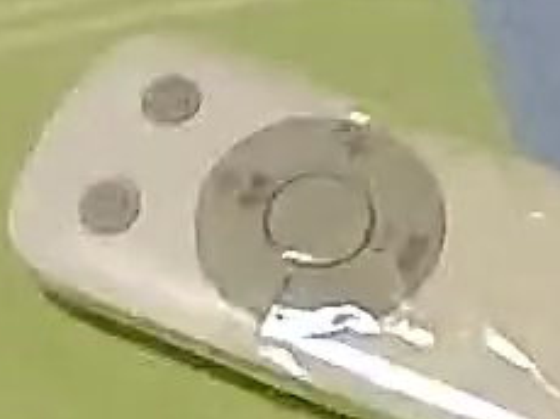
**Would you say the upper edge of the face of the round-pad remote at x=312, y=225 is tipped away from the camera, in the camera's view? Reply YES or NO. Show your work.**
Normal (right, down, forward): x=-0.07, y=-0.47, z=-0.88
Result: YES

